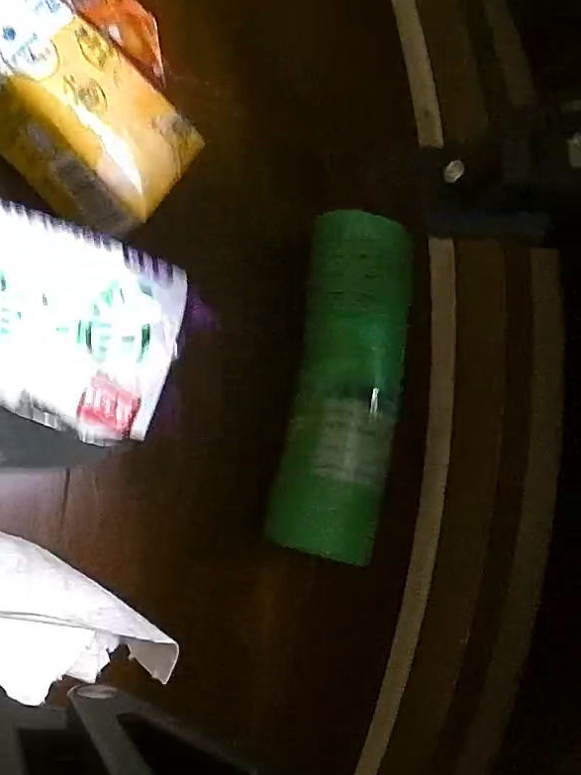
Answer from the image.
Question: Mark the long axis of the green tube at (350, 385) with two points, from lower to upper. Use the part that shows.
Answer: (313, 556) and (368, 212)

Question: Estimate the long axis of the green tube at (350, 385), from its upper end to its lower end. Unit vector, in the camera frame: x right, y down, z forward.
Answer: x=-0.20, y=0.98, z=-0.02

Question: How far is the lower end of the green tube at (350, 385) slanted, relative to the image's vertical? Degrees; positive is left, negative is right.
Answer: 9

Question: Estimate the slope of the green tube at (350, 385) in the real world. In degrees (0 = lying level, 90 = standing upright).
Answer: 4°.

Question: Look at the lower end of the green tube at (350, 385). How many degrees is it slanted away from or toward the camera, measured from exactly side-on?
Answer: Toward by 3°.

